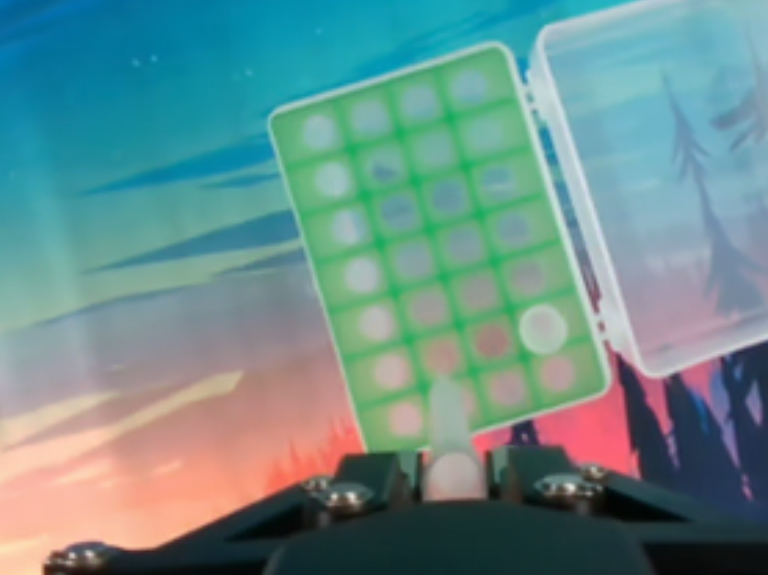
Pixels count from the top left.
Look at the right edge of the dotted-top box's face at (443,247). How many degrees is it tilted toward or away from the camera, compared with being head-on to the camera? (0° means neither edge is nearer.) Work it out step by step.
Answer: Normal (right, down, forward): [-0.12, 0.06, -0.99]
Result: 4° toward.
